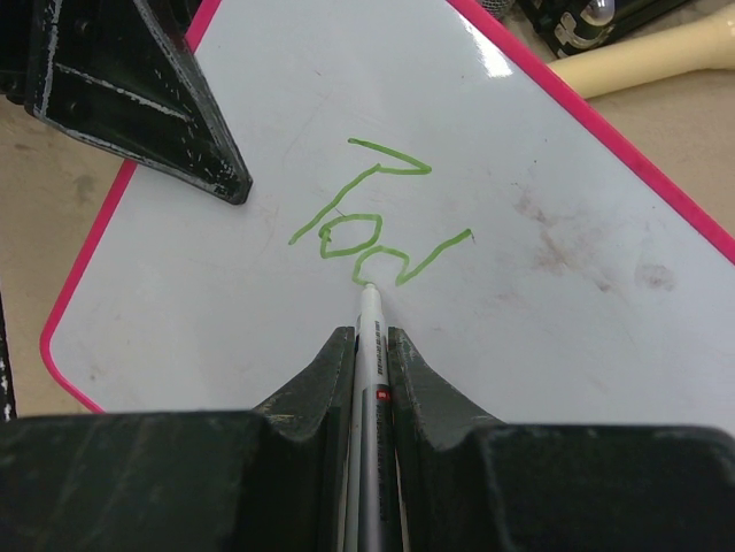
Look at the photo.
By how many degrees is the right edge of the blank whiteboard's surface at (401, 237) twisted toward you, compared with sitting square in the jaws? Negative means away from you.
14
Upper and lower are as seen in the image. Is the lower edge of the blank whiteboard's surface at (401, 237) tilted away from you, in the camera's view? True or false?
True.
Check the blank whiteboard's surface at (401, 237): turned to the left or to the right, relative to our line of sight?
Left.
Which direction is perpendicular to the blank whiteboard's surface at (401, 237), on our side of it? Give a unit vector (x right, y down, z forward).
[-0.27, 0.33, -0.90]
